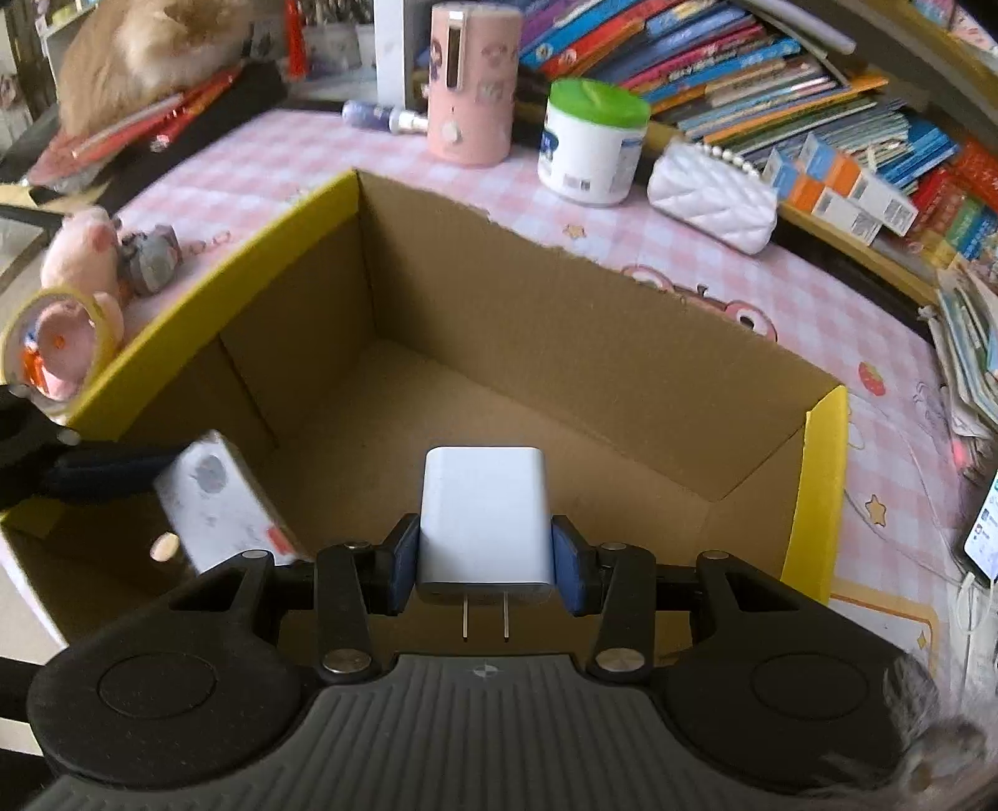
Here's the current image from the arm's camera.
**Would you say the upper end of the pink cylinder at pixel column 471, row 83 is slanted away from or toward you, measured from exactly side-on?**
Toward

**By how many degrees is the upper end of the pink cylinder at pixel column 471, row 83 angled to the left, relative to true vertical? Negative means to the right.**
1

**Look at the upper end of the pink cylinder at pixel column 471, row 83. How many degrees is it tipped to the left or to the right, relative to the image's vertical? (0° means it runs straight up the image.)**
3° right

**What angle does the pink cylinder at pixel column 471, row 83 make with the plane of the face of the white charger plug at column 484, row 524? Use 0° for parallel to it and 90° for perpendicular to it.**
81°

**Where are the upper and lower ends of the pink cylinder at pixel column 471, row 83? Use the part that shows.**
column 476, row 3 and column 467, row 165

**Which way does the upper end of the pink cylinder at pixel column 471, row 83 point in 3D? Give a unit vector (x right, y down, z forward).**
x=0.09, y=-0.56, z=-0.83

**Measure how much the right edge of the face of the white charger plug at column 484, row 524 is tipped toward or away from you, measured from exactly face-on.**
1° toward

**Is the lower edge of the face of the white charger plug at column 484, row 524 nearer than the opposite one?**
Yes

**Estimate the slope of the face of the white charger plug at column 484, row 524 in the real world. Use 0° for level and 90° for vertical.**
10°

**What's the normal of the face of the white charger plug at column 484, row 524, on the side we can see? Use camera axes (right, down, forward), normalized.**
x=0.00, y=-0.66, z=-0.75

